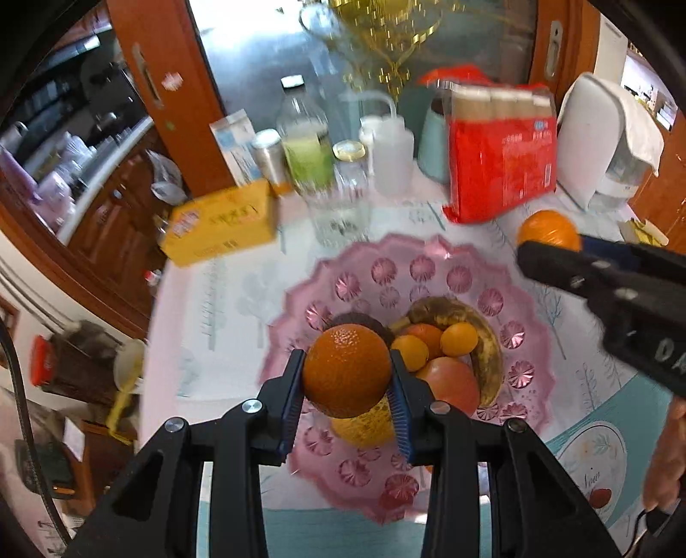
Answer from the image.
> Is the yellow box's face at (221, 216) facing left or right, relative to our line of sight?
Left
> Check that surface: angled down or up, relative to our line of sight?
Up
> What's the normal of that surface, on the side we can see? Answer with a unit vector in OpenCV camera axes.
[-0.09, -0.52, -0.85]
